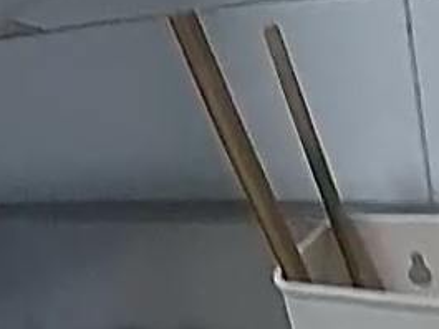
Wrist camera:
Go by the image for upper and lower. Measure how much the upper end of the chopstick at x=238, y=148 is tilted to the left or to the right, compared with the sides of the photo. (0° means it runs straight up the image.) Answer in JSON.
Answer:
{"direction": "left", "degrees": 23}
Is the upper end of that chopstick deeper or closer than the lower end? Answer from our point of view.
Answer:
closer
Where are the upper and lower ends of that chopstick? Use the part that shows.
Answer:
x=179, y=10 and x=299, y=286
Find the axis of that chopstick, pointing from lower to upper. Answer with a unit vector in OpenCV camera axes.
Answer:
x=-0.41, y=-0.89, z=-0.20
